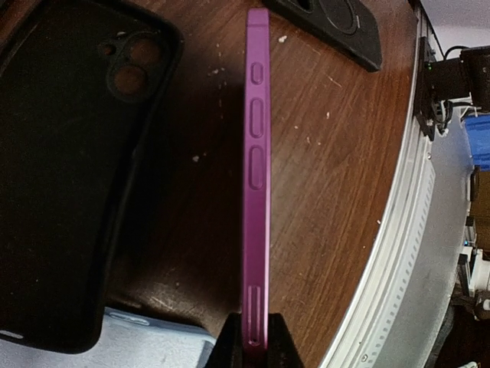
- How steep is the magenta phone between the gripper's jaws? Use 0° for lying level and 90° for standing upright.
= 4°
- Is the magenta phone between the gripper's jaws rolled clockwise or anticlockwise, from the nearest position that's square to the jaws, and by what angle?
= 0°
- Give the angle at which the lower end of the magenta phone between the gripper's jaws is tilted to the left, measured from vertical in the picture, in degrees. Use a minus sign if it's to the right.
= 0
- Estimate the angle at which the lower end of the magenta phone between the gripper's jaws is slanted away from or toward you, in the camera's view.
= 7° toward me
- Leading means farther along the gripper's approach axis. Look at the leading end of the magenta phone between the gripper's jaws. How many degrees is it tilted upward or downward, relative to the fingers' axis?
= 63° upward
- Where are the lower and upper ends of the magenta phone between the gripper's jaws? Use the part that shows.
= (255, 366) and (258, 8)
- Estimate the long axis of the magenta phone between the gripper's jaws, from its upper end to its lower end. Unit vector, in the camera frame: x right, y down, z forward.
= [-0.01, 1.00, -0.08]
